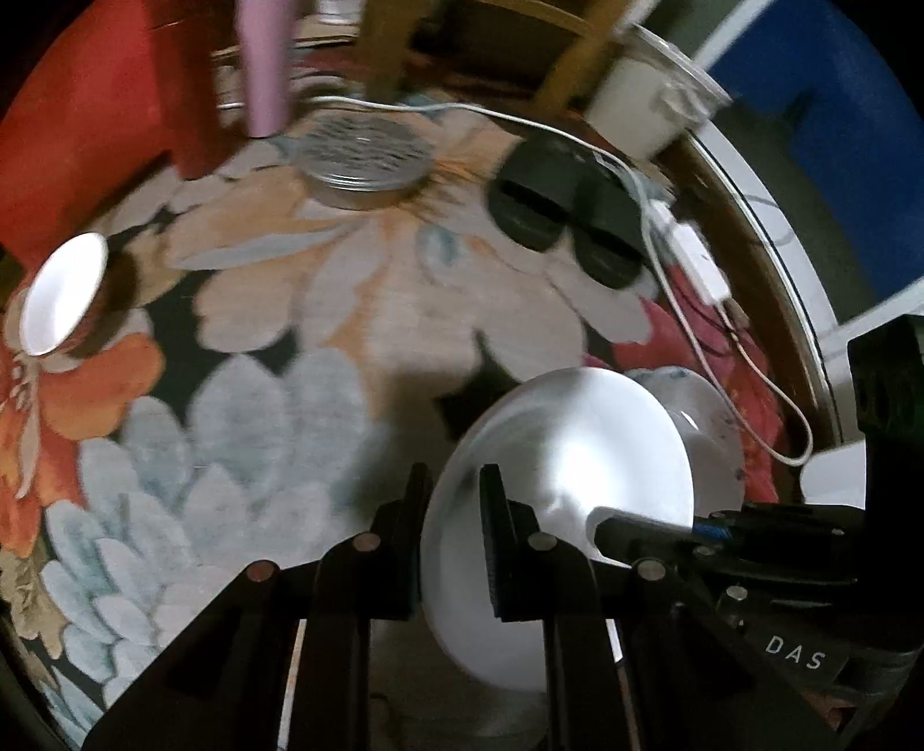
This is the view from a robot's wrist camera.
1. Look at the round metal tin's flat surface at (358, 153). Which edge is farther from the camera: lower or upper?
upper
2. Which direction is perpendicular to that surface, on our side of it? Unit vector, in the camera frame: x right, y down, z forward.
[0.30, -0.33, -0.90]
